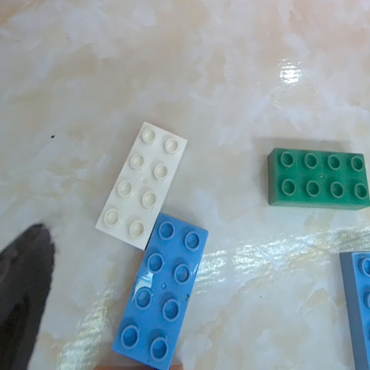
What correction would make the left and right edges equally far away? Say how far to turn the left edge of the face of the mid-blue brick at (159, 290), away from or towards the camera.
Turn it 4 degrees towards the camera.
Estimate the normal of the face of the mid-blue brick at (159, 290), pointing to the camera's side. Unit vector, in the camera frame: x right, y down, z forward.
(-0.02, -0.17, -0.98)
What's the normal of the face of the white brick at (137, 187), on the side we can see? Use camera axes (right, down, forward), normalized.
(-0.02, -0.16, -0.99)
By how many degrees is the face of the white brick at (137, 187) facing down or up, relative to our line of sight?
10 degrees up.
